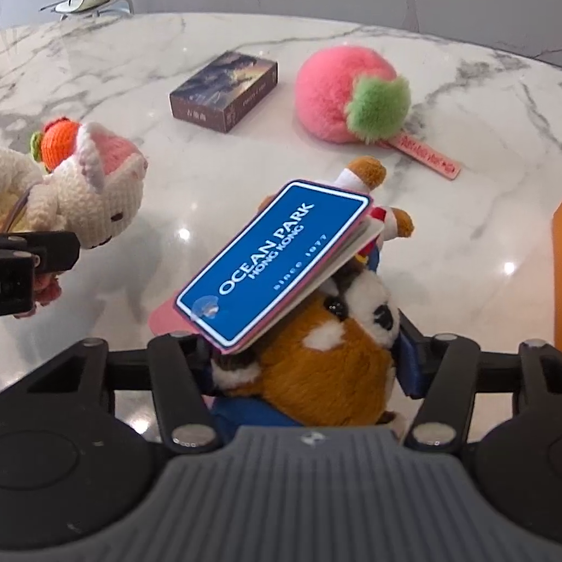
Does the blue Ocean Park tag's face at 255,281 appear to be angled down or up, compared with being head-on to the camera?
Up

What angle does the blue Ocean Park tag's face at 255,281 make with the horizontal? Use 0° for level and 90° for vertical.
25°

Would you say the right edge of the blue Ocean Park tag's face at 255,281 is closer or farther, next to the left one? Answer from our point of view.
Closer

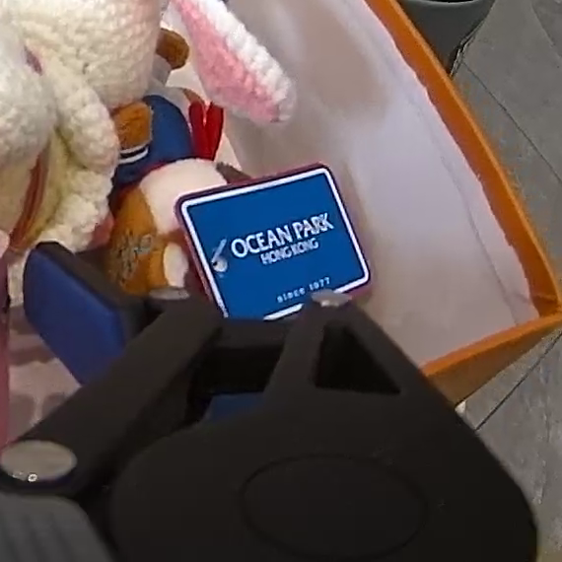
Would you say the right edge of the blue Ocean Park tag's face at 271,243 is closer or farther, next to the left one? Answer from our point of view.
Farther

